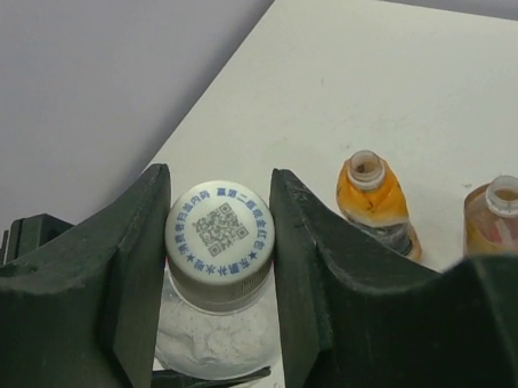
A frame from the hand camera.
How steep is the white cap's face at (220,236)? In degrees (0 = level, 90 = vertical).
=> 22 degrees
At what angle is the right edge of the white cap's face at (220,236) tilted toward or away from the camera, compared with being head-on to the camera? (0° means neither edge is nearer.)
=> 0 degrees
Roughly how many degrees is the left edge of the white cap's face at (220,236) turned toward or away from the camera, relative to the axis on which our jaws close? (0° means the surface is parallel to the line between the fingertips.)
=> 0 degrees
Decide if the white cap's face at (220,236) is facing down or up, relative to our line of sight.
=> up
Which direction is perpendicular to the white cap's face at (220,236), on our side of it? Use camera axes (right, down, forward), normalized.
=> [0.06, -0.50, -0.86]
